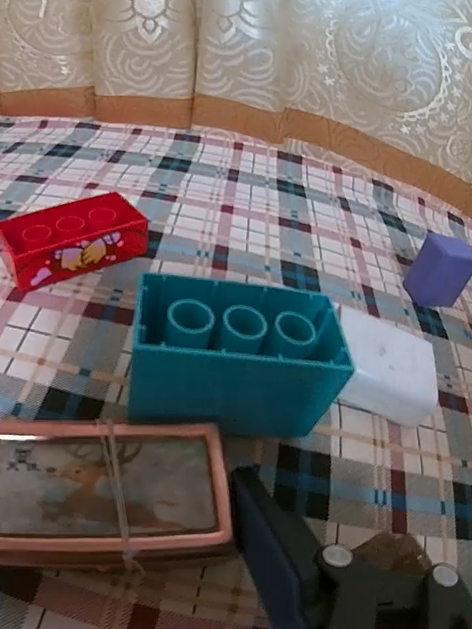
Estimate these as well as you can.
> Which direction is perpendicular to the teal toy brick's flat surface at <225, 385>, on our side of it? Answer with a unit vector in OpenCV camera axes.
[0.13, 0.67, -0.73]
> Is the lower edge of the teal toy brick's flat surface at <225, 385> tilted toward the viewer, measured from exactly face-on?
no
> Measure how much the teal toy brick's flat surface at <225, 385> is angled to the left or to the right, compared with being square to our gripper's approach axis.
to the left by 8°
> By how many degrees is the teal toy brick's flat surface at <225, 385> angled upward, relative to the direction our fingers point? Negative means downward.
-35
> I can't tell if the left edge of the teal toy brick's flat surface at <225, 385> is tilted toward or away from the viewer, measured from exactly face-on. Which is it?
toward the viewer
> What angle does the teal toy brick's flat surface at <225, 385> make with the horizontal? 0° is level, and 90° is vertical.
87°
